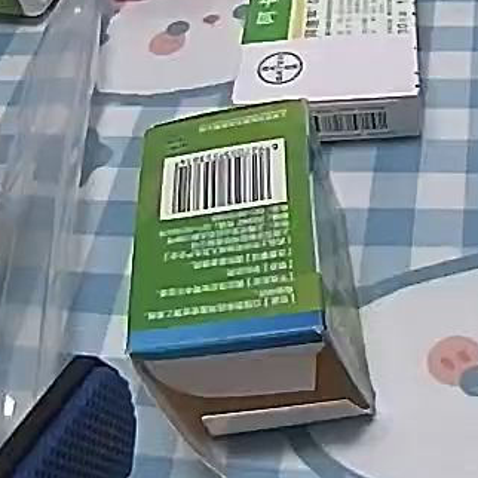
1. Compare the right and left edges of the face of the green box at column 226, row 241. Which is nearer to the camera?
right
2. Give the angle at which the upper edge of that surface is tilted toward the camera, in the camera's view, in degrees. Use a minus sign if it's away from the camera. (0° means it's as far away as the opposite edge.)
-37
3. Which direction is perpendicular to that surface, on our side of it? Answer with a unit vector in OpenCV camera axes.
x=-0.24, y=-0.58, z=-0.78
